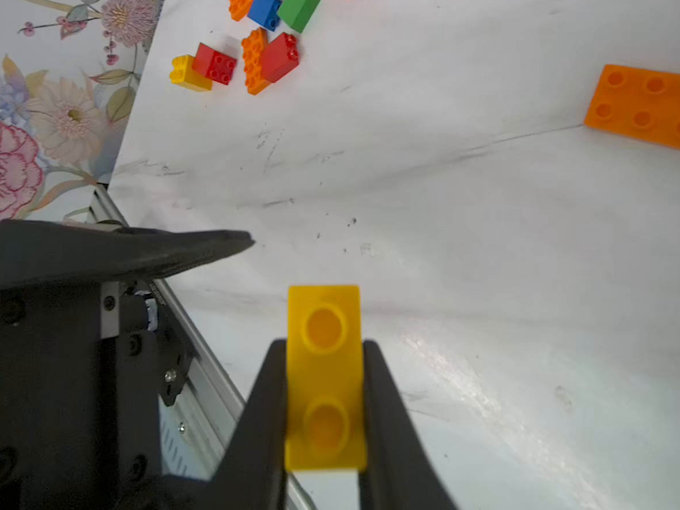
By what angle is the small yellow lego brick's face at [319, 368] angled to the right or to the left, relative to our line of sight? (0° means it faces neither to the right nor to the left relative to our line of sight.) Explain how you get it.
Normal (right, down, forward): [-0.03, -0.15, -0.99]
Result: left by 5°
